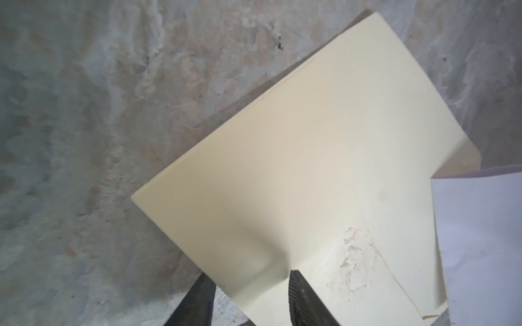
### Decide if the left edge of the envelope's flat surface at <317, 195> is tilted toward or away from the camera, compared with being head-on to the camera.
Toward

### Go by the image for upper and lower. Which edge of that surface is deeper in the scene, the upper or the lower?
Lower

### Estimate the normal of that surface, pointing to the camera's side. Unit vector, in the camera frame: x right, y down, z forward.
(0.25, 0.15, -0.96)

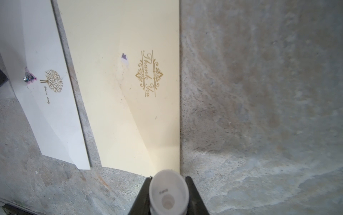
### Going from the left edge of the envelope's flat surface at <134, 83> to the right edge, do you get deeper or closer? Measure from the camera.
Closer

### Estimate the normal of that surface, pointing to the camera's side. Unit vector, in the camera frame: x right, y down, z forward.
(-0.26, 0.27, -0.93)

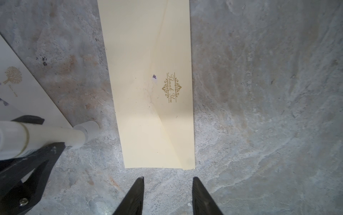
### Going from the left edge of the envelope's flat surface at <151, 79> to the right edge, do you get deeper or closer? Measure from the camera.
Closer

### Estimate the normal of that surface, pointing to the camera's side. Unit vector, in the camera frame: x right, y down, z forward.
(-0.07, 0.13, -0.99)

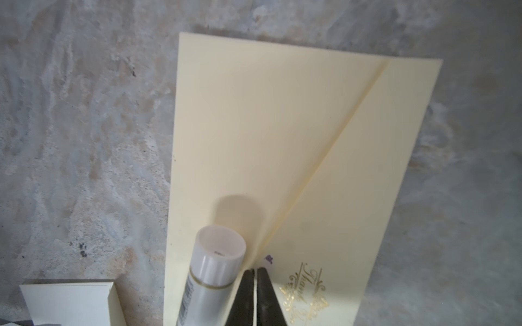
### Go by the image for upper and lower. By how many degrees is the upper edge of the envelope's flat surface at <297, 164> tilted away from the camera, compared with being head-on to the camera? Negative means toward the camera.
-6

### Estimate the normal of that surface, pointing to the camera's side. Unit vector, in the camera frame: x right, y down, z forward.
(-0.18, 0.10, -0.98)

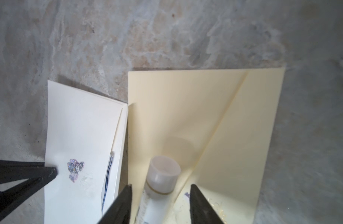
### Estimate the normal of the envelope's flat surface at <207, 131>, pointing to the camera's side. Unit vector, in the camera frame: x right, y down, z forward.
(-0.27, 0.10, -0.96)

